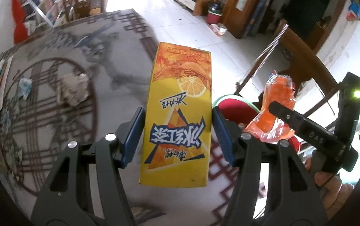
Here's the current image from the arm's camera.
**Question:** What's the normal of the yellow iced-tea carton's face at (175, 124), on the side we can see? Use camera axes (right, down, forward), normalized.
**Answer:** x=0.19, y=-0.18, z=-0.97

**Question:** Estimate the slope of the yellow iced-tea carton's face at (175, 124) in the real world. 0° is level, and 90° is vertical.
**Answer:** 14 degrees

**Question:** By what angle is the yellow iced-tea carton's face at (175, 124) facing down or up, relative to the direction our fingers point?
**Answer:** 42 degrees up

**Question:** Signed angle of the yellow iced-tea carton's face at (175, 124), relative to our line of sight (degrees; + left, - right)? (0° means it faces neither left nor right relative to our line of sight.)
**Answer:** -9

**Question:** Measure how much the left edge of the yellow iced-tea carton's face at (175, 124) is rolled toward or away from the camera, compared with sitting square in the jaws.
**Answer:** 10 degrees toward the camera

